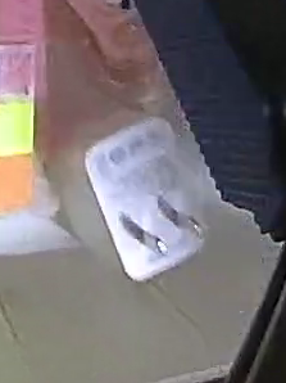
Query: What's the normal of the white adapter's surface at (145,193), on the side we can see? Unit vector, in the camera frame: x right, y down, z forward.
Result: x=0.39, y=0.19, z=-0.90
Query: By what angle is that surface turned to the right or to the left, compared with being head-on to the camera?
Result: Right by 24°.
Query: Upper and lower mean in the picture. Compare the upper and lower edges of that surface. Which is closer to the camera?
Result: Upper.
